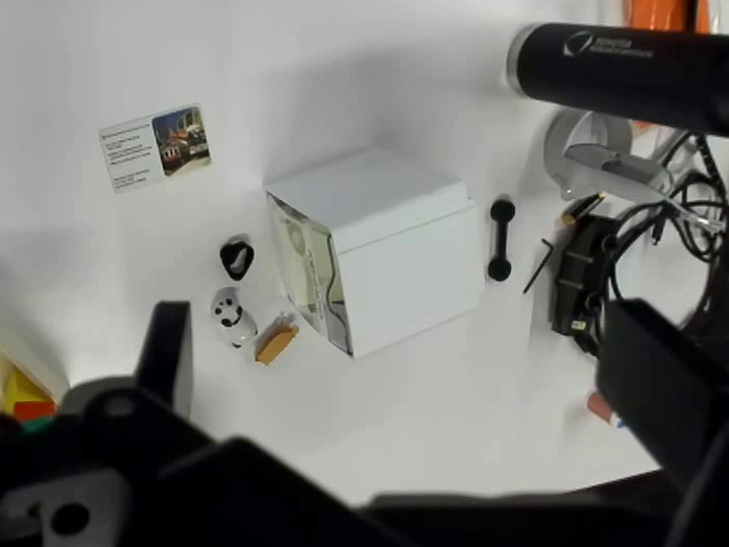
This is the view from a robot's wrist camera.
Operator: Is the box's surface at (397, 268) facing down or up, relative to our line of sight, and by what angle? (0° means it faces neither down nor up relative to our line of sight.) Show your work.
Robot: Normal (right, down, forward): [0.48, 0.35, -0.80]
Result: 24 deg down
